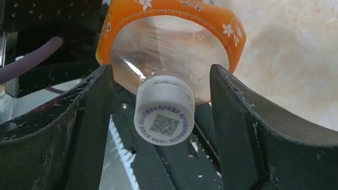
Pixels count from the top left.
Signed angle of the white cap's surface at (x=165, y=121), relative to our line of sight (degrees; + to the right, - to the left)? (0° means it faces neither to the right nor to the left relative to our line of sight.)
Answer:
-5
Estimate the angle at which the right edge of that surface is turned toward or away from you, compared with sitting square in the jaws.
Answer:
4 deg toward
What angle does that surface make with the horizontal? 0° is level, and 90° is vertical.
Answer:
58 deg
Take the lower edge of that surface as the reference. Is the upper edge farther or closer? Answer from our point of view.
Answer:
Closer
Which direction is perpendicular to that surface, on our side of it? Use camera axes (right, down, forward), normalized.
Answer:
(-0.06, 0.61, -0.79)
